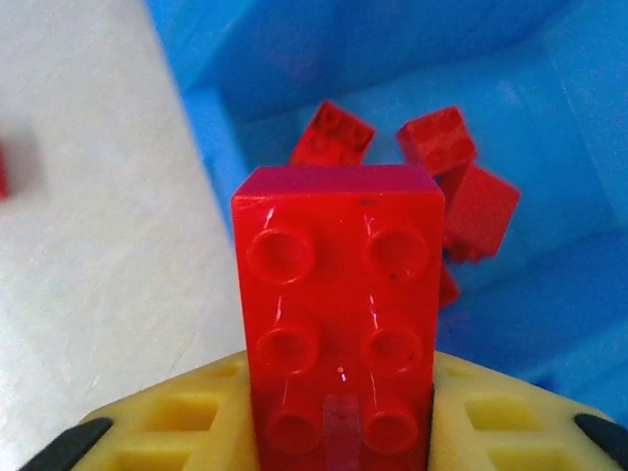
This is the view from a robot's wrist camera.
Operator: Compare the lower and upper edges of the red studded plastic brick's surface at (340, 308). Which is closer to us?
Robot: upper
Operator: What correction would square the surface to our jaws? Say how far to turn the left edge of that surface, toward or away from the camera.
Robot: turn it 1° away from the camera
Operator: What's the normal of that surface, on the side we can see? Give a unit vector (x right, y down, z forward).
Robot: (-0.04, 0.27, -0.96)
